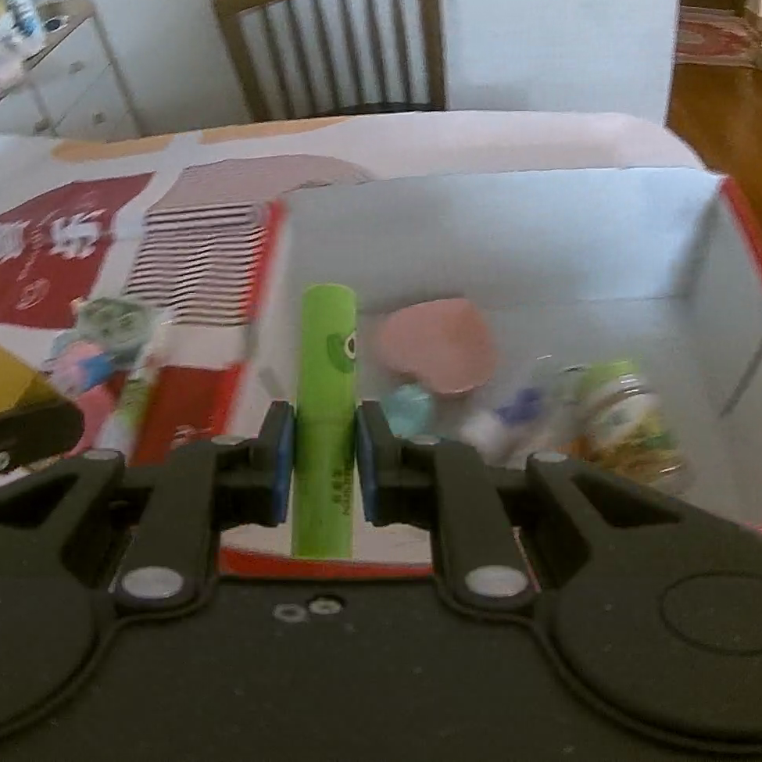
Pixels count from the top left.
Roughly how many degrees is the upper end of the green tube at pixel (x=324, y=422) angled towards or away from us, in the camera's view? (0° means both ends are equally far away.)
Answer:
Away by 14°.
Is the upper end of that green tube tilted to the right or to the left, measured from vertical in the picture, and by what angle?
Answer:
Right by 3°.
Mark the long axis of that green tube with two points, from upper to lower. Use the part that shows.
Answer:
(x=331, y=285) and (x=318, y=558)
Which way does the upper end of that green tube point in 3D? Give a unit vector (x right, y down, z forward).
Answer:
[0.01, -0.95, 0.30]
